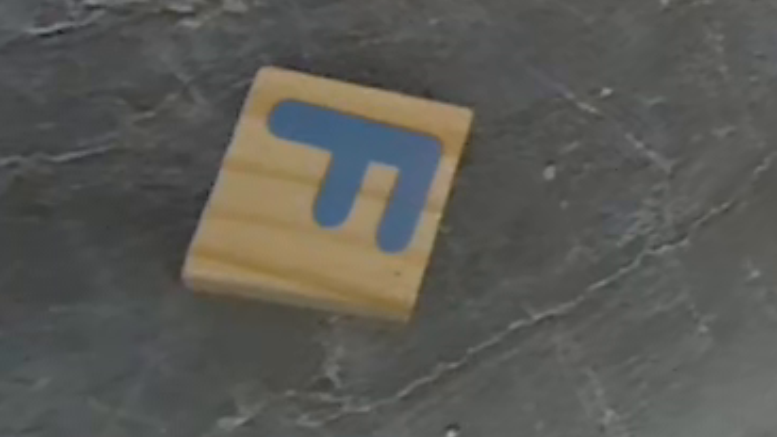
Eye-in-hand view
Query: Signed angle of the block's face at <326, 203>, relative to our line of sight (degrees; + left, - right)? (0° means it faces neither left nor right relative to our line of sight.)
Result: 2
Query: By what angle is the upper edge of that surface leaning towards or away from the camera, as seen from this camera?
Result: Away by 9°.
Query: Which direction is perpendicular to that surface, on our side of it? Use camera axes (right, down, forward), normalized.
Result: x=-0.01, y=-0.15, z=-0.99
